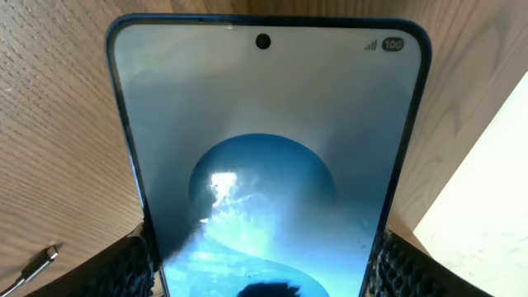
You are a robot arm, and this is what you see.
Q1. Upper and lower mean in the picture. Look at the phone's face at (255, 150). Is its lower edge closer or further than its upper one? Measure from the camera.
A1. Further.

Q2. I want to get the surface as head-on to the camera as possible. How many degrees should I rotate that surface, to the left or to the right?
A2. Turn it 6 degrees right.

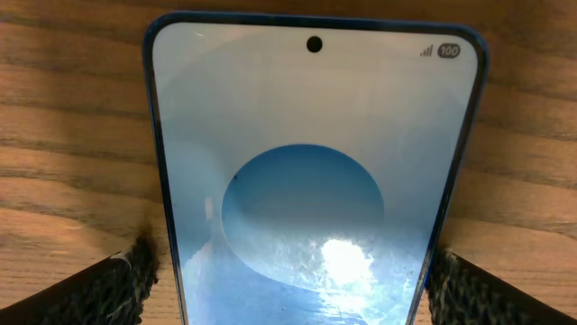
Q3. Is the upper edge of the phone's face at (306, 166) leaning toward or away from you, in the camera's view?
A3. Toward.

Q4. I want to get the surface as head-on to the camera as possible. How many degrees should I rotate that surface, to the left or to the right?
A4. Turn it 3 degrees left.

